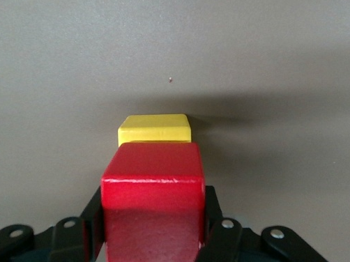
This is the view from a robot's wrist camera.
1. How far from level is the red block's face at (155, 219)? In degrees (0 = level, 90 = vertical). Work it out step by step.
Normal (right, down, forward): x=-0.02, y=0.22, z=-0.97
Up: x=0.02, y=0.26, z=-0.96
Result: 3°
